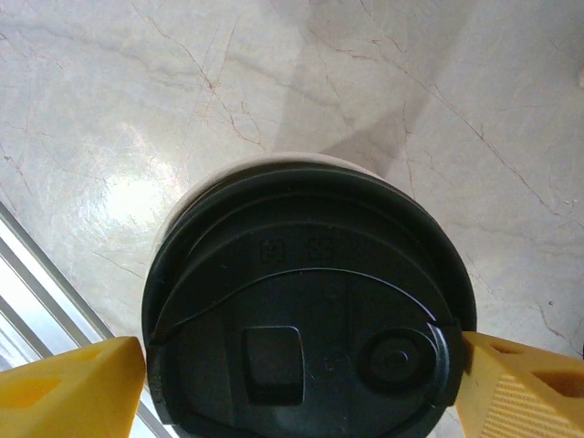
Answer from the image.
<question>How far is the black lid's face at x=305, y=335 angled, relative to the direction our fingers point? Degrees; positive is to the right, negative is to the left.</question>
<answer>-1</answer>
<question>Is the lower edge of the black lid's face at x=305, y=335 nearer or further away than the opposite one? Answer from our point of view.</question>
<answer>further away</answer>
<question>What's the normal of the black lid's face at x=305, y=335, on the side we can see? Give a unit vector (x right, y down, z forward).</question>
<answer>(-0.02, 0.25, -0.97)</answer>
